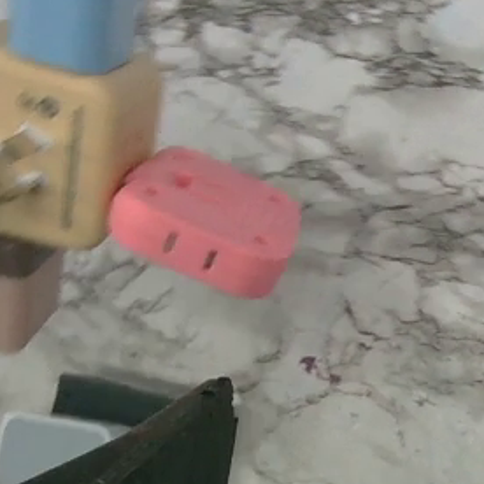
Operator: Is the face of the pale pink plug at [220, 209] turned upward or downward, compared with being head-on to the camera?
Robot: Up.
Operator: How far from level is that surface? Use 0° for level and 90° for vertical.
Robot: 58°.
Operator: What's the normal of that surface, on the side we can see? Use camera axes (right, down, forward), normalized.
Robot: [0.28, -0.78, -0.55]
